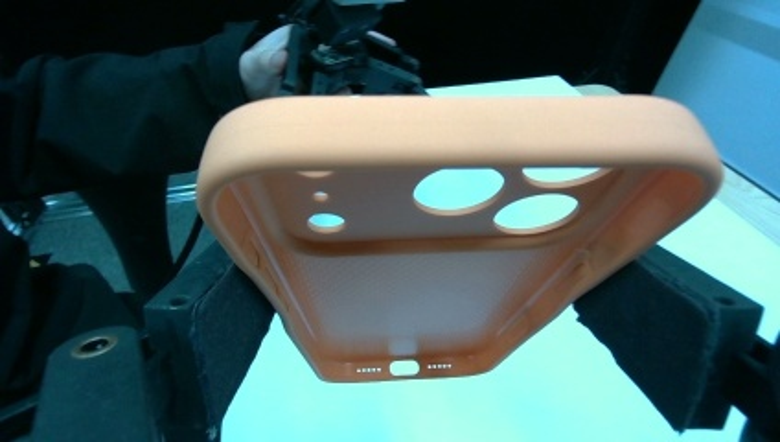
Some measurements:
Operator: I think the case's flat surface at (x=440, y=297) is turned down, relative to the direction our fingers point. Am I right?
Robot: Yes
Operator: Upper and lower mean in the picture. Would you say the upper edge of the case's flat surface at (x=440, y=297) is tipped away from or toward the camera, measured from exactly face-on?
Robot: Toward
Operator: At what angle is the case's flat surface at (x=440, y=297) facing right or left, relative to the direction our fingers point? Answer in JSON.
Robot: {"direction": "right", "degrees": 3}
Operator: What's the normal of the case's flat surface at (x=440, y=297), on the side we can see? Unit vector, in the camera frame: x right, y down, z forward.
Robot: x=0.04, y=0.84, z=-0.54
